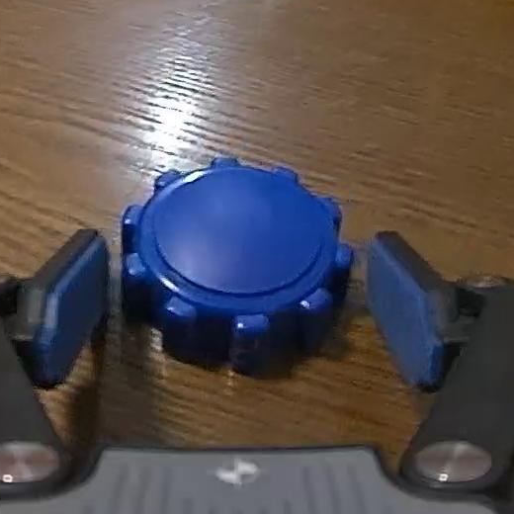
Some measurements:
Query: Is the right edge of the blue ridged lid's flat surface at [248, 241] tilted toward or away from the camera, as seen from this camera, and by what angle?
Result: 5 degrees away
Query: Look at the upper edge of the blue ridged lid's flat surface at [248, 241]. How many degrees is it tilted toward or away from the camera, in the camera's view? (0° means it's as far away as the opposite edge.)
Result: 35 degrees away
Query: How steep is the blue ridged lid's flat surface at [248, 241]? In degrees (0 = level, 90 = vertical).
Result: 7 degrees
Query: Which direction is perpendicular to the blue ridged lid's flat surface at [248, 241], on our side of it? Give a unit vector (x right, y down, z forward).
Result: x=0.08, y=-0.55, z=-0.83
